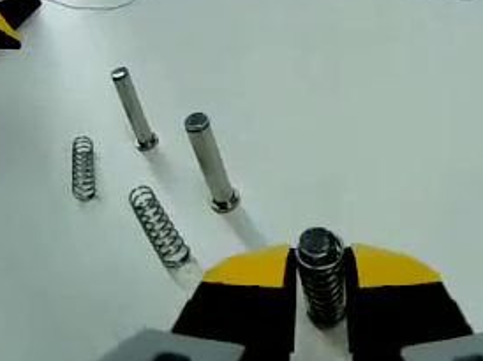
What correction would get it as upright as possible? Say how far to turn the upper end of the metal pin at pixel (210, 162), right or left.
Turn it 1° right.
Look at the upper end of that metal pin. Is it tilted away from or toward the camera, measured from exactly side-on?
Toward.
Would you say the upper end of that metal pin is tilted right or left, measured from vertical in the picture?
Left.
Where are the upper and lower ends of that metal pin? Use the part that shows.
(193, 113) and (230, 210)
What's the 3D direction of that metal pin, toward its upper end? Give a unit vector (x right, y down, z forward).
x=-0.20, y=-0.64, z=-0.74
